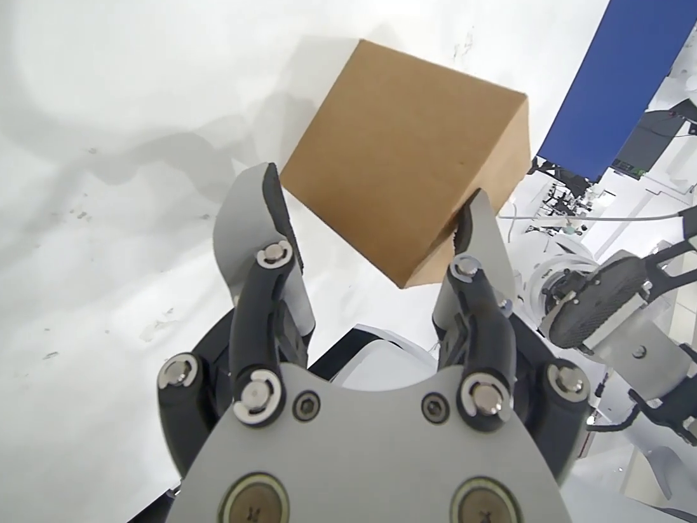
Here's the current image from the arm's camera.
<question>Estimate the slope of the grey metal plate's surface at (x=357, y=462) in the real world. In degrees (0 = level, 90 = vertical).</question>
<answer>83°</answer>
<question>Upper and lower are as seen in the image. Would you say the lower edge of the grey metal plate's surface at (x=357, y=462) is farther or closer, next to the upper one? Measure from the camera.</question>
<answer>Closer</answer>
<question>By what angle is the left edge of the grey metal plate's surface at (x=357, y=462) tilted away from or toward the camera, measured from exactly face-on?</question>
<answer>1° away from the camera</answer>
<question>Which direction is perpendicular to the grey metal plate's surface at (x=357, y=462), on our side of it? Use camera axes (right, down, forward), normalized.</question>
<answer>x=-0.03, y=-0.70, z=-0.72</answer>
